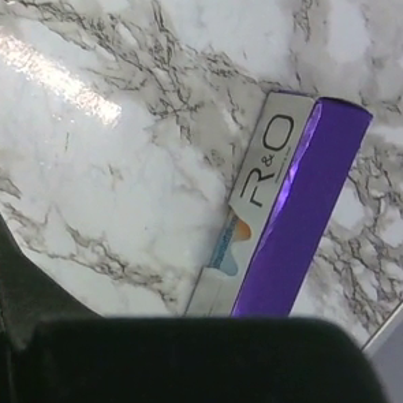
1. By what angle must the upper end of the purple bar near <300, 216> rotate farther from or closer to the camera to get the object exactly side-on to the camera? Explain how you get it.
Ends: upper <346, 102>; lower <256, 326>
Axis, lower to upper (right, down, forward): [0.33, -0.93, -0.14]
Result: Turn it 7° farther from the camera
